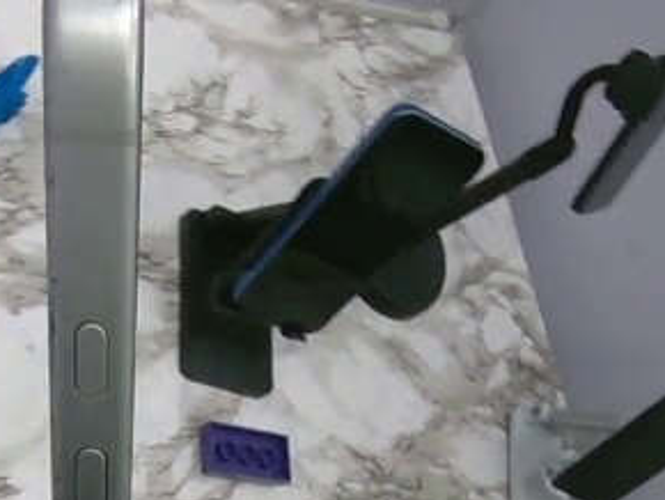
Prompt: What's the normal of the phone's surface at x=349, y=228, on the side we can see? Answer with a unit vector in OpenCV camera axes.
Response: (0.28, 0.69, -0.67)

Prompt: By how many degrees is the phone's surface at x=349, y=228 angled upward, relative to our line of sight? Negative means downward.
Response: -45

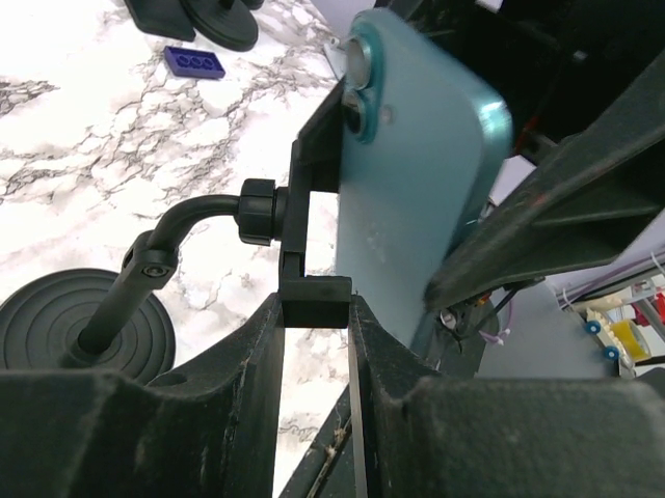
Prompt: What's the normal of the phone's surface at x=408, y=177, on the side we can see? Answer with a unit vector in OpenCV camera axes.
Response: (-0.90, 0.29, -0.32)

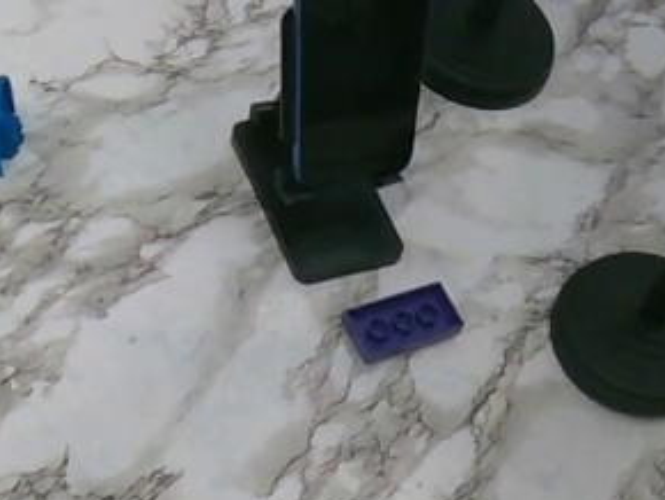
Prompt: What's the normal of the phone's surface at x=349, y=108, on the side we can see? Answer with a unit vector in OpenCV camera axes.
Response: (0.41, 0.54, -0.73)

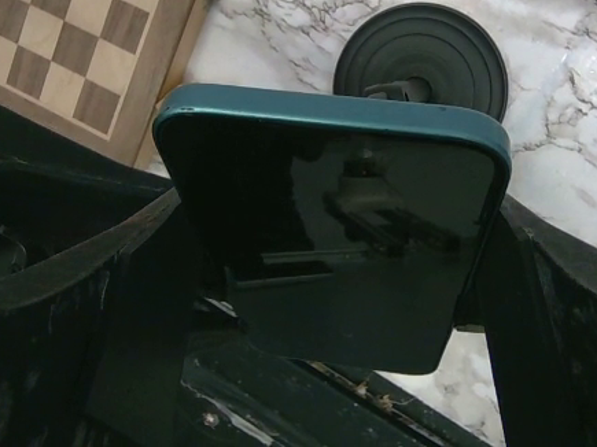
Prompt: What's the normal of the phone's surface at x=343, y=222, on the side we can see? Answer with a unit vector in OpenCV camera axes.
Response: (-0.20, 0.80, -0.56)

